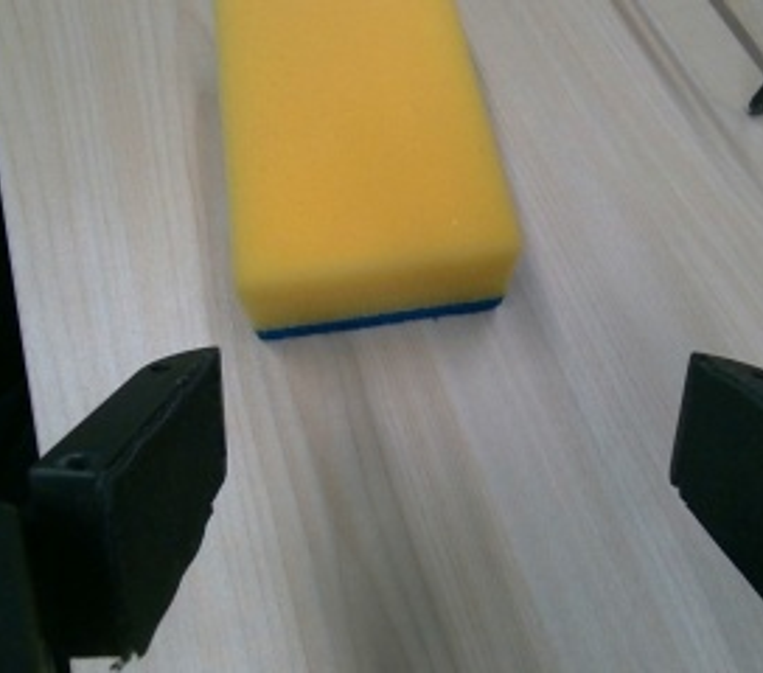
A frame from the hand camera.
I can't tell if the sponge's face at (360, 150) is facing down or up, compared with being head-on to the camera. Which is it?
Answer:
Up.
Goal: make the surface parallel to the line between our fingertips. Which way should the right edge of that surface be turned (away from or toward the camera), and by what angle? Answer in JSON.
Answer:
{"turn": "toward", "degrees": 1}
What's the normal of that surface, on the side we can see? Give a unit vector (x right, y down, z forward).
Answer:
x=0.01, y=-0.35, z=-0.94
